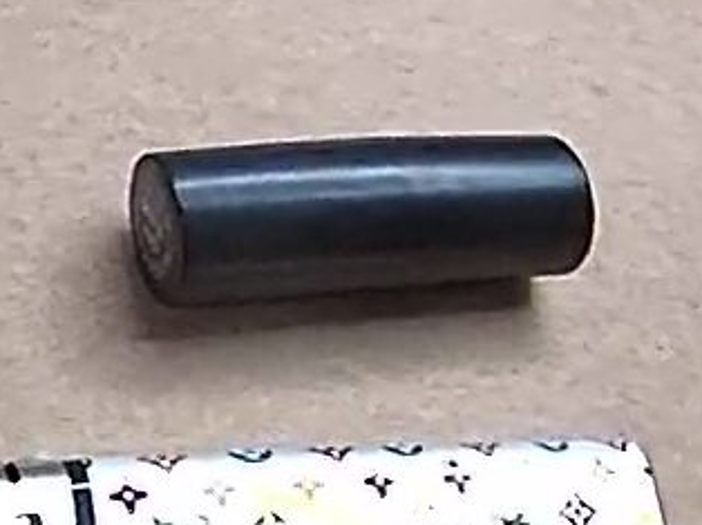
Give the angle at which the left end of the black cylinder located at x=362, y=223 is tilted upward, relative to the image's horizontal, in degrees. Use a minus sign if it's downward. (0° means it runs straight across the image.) -4
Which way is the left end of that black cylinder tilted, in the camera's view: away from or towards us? towards us
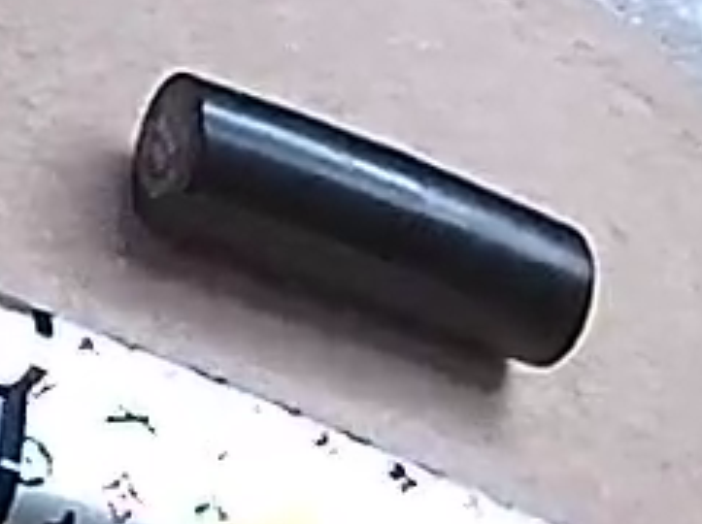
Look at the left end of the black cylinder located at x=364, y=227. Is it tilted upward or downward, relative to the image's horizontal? upward
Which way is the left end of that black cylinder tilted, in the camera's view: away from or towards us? towards us
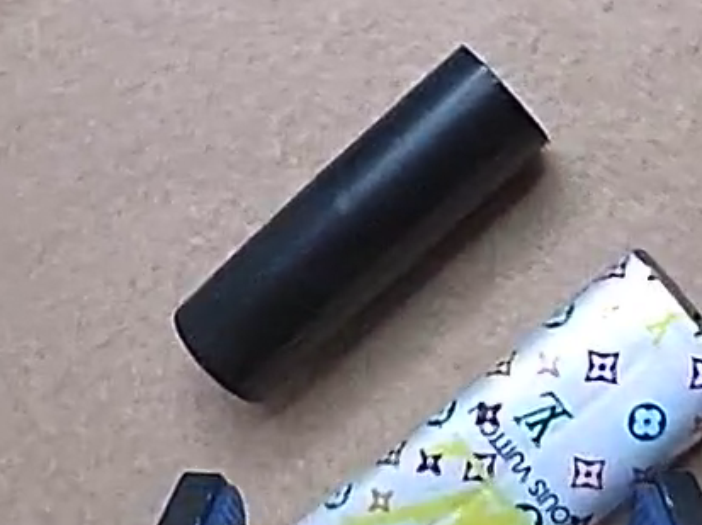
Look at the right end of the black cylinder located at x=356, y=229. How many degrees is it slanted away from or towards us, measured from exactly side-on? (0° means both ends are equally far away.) towards us by 8 degrees
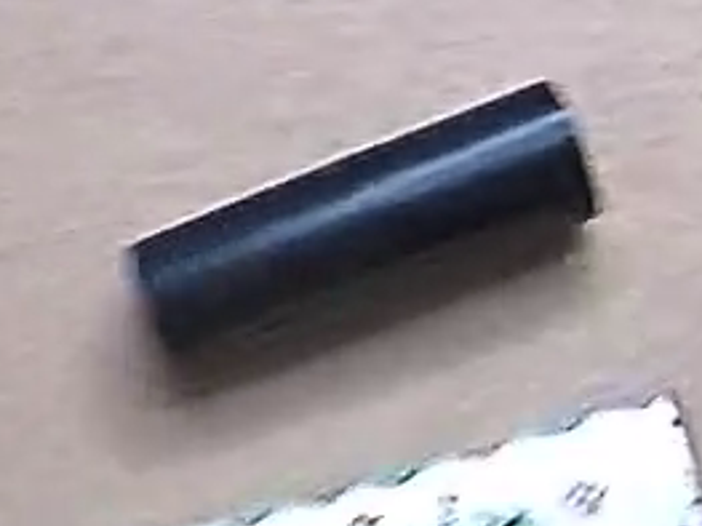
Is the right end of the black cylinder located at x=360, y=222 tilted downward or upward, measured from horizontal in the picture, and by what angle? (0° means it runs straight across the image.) upward by 22 degrees
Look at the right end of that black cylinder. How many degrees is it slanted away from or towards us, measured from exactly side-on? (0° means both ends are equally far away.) 0 degrees
